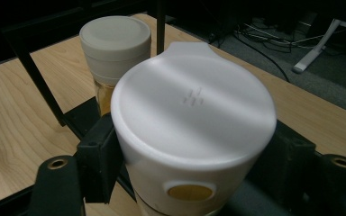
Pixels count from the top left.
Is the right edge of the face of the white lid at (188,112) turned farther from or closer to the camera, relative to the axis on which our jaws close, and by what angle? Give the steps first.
Normal (right, down, forward): x=0.03, y=-0.62, z=-0.79
Line between the fingertips: x=1.00, y=0.01, z=0.04
Result: 1° closer to the camera.
